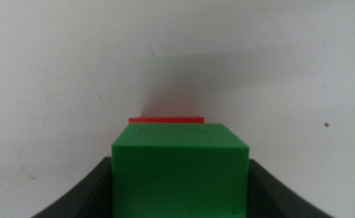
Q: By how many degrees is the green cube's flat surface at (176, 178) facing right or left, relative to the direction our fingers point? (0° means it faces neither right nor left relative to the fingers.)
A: 0°
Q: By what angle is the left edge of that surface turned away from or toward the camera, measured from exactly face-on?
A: Toward by 3°
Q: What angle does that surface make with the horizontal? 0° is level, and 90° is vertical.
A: 2°
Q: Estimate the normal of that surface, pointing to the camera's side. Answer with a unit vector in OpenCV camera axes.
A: [0.05, 0.04, -1.00]
